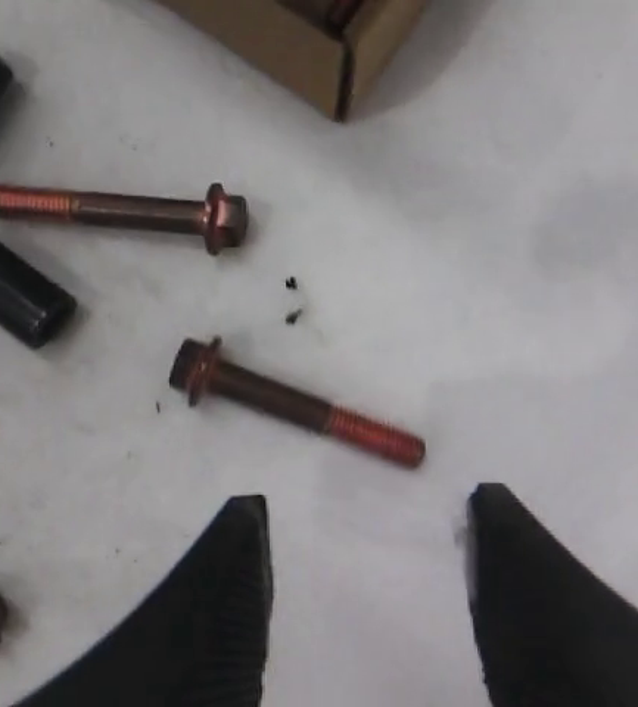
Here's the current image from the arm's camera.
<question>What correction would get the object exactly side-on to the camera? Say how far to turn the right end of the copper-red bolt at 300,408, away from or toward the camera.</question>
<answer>Turn it toward the camera by 1°</answer>
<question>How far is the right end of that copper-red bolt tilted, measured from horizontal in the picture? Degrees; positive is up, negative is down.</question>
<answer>-21</answer>
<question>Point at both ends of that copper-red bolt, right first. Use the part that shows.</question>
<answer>424,456 and 175,360</answer>
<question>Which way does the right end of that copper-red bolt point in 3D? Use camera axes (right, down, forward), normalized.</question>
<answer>(0.93, 0.36, 0.01)</answer>
